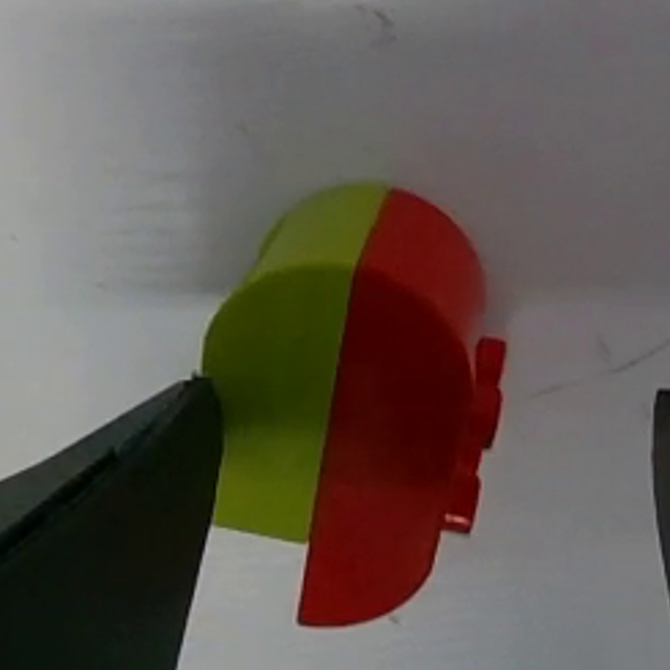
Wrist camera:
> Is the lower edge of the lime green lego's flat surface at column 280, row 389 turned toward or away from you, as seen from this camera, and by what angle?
24° away
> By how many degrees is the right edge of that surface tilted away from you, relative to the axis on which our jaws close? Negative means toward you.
-7
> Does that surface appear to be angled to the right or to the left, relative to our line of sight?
left
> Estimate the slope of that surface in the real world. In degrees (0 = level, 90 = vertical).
12°
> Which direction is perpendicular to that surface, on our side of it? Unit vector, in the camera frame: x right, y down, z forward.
[-0.26, 0.34, -0.91]
